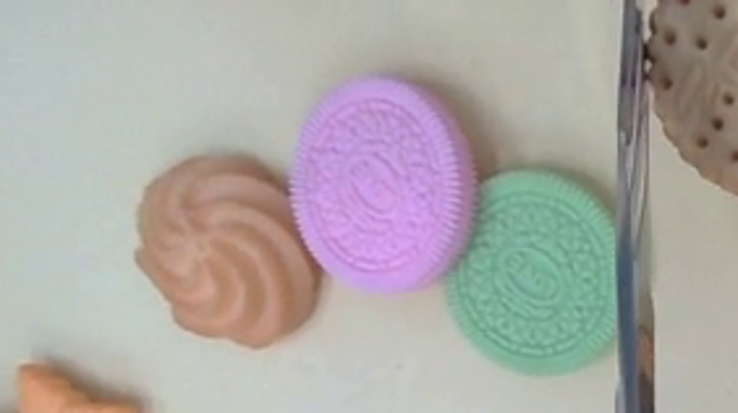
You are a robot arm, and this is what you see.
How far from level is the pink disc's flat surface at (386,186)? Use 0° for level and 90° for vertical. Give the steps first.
Normal (right, down, forward): x=-0.56, y=-0.09, z=-0.82
Up: x=-0.43, y=-0.01, z=-0.90
Result: 10 degrees.
